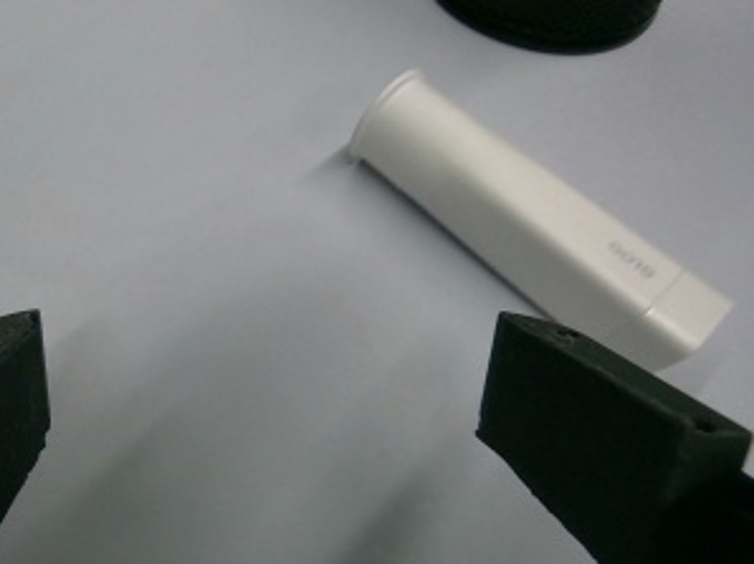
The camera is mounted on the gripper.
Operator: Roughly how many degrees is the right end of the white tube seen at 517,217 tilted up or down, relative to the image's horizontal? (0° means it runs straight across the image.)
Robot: down by 38°
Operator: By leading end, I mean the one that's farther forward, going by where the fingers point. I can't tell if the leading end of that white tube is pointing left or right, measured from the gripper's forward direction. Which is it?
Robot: left
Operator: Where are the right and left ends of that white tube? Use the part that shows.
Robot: 690,352 and 373,103
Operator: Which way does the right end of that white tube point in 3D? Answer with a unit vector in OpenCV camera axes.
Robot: x=0.73, y=0.68, z=-0.11
